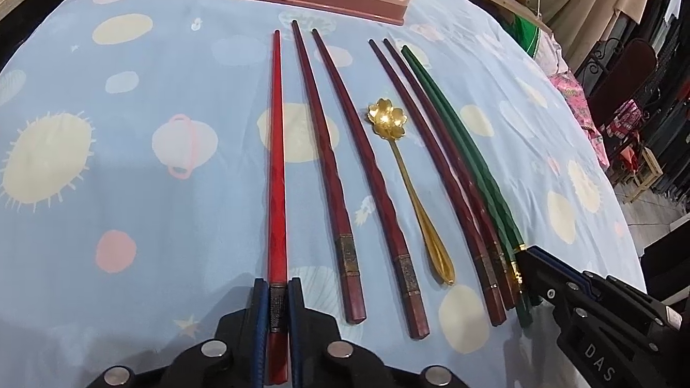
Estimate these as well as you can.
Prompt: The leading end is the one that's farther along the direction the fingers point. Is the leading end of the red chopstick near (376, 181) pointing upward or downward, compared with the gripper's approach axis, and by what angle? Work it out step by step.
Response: Ends: upper (313, 29); lower (421, 338)
Axis, lower to upper (right, down, forward): (-0.24, -0.85, 0.47)
Fingers: (-0.21, -0.23, 0.95)
Result: upward by 45 deg

